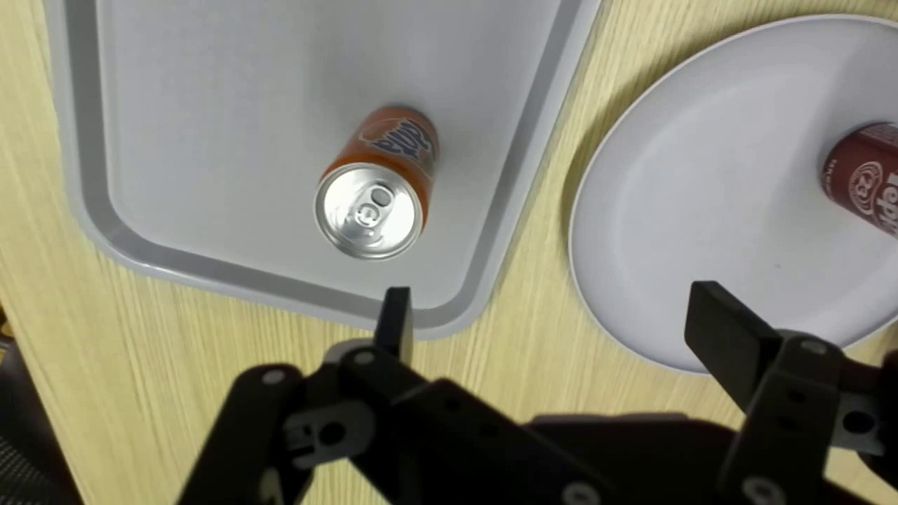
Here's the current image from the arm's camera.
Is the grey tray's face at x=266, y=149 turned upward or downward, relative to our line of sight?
Down
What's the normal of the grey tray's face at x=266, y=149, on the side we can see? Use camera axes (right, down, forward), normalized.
[-0.06, 0.50, -0.87]
